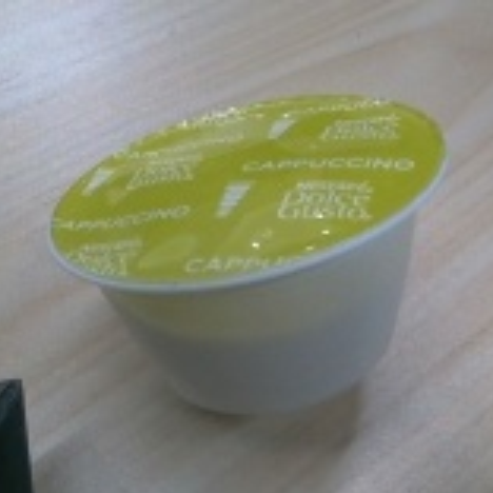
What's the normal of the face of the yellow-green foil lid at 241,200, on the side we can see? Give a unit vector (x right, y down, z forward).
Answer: (-0.19, -0.80, -0.56)
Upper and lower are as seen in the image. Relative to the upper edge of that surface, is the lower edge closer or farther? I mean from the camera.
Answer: Closer
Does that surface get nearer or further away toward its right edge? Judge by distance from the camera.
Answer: Nearer
